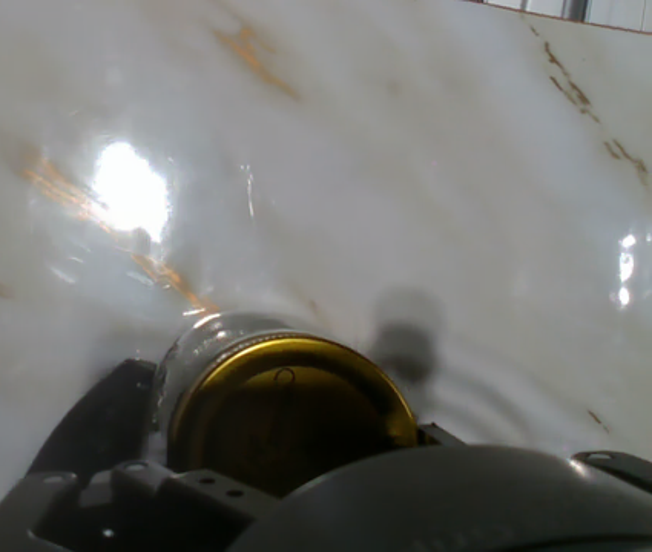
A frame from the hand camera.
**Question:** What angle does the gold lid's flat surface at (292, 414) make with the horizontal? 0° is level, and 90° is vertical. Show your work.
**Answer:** Normal (right, down, forward): [0.29, 0.10, -0.95]
Up: [0.27, -0.01, -0.96]
Result: 6°.

